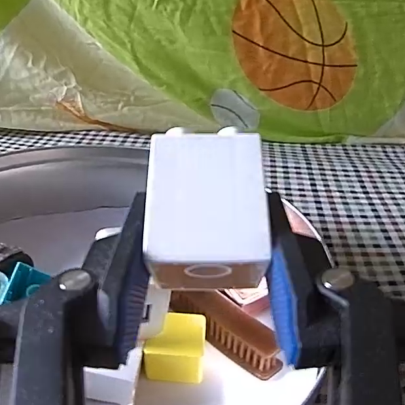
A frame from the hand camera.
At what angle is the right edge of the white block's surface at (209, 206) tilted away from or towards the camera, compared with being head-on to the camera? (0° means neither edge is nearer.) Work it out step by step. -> Normal (right, down, forward): x=-0.02, y=-0.40, z=-0.92
Result: Towards the camera by 1 degree
